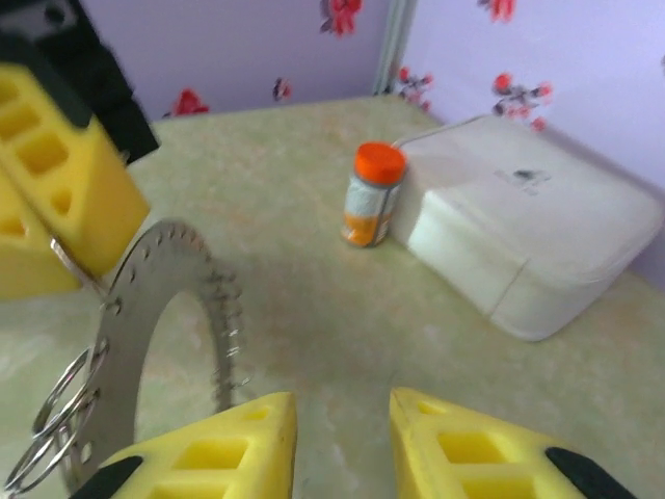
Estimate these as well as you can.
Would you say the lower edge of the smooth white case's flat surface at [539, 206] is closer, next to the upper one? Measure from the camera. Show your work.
Normal (right, down, forward): (0.10, -0.70, -0.71)
Result: Yes
